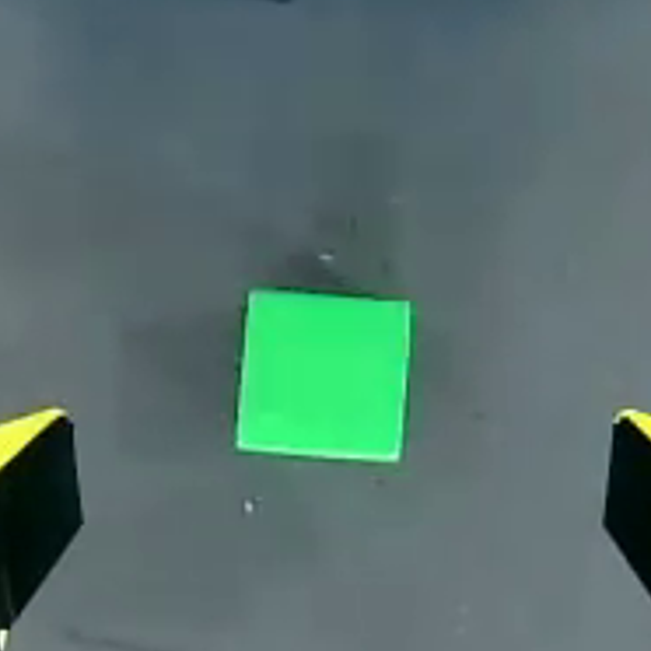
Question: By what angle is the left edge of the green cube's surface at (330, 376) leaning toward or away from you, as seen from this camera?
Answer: 0°

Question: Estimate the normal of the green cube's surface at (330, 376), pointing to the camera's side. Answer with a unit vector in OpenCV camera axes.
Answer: (-0.01, -0.03, -1.00)

